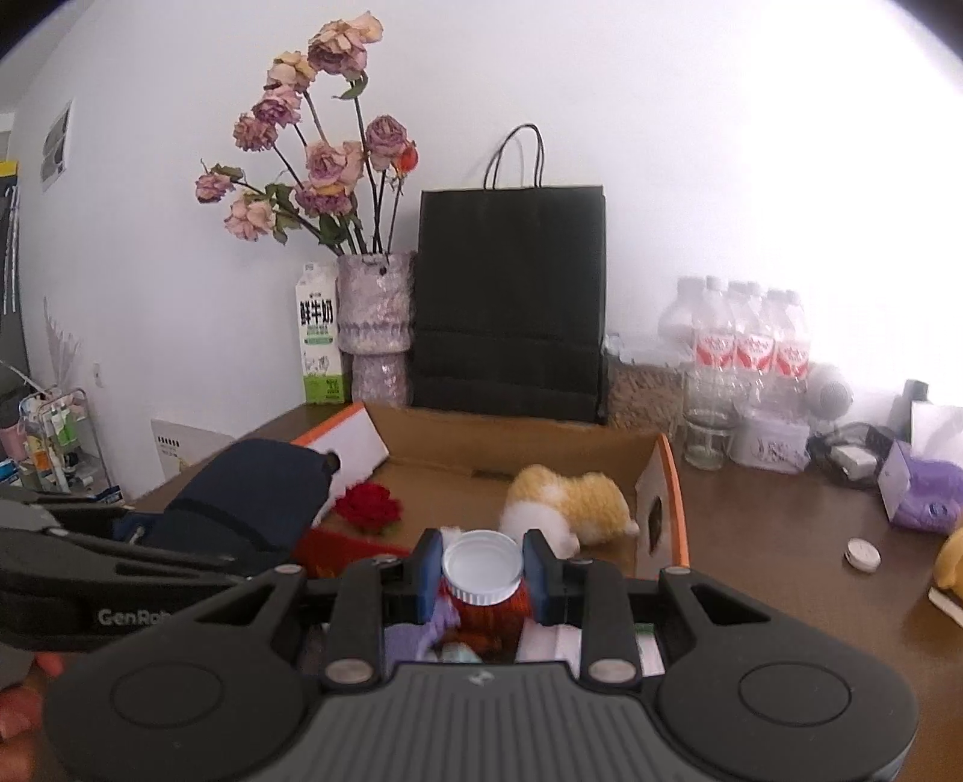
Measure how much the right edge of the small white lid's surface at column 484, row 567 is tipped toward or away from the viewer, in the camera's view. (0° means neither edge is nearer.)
away by 1°

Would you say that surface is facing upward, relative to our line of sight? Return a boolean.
true

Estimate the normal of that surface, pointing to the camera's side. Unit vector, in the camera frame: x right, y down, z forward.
x=0.00, y=-0.77, z=-0.64

